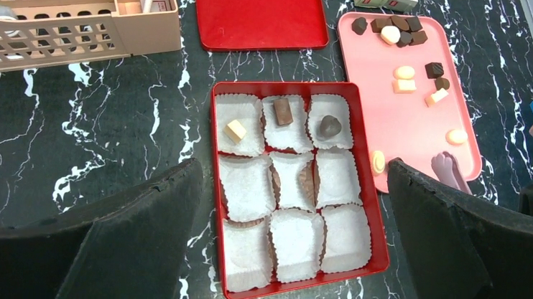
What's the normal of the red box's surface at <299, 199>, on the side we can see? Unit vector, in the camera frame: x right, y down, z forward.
x=0.12, y=-0.19, z=-0.97
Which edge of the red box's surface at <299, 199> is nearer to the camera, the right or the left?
left
